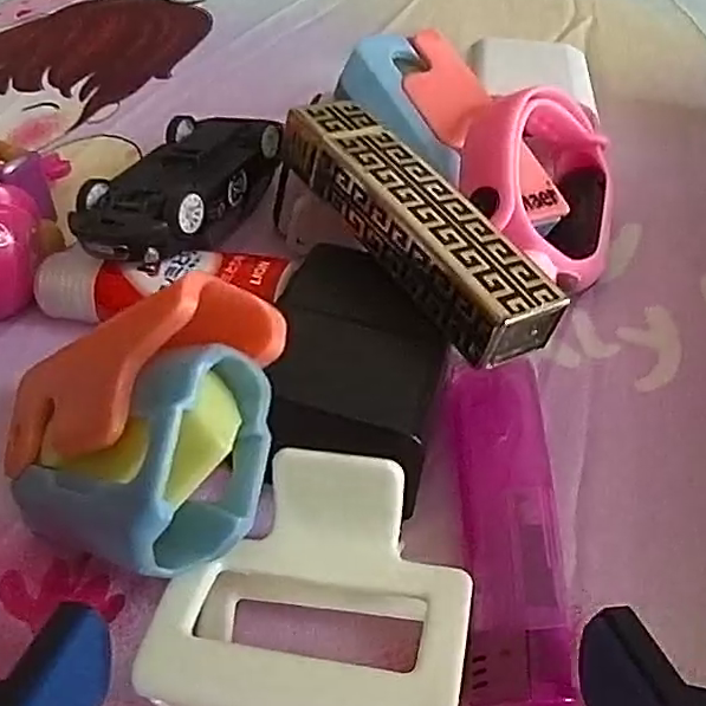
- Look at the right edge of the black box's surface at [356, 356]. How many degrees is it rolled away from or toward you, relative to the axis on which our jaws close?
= 0 degrees
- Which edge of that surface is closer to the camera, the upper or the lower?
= lower
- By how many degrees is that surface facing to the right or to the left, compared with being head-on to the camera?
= 2 degrees right
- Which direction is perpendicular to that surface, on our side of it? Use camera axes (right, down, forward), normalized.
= (0.02, -0.69, -0.72)
